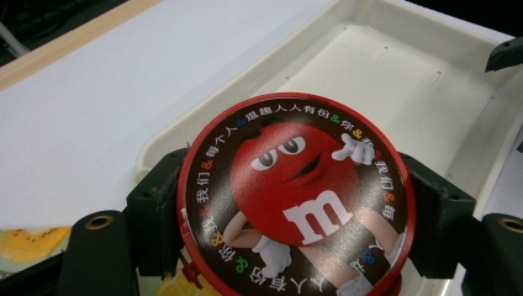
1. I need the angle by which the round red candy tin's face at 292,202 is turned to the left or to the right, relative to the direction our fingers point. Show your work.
Normal (right, down, forward): x=0.05, y=-0.42, z=-0.91
Fingers: x=0.00, y=-0.30, z=0.95
Result: 4 degrees right
